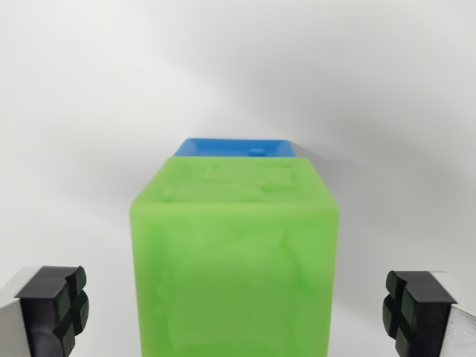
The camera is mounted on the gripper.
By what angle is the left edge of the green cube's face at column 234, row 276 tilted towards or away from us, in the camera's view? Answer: 3 degrees towards us
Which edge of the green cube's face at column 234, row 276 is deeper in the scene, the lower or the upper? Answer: the lower edge
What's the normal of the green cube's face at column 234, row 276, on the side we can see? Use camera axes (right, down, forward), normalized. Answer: x=0.05, y=0.26, z=-0.96
